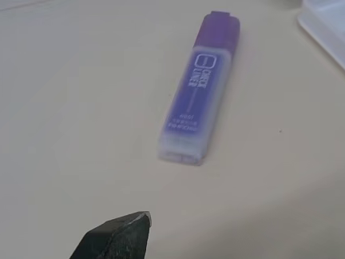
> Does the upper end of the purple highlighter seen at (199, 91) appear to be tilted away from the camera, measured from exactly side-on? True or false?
true
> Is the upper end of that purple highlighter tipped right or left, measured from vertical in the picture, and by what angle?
right by 17°
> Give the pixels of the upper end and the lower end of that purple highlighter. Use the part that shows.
(224, 11) and (177, 163)
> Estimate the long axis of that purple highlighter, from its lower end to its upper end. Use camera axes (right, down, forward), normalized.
[0.27, -0.77, 0.58]
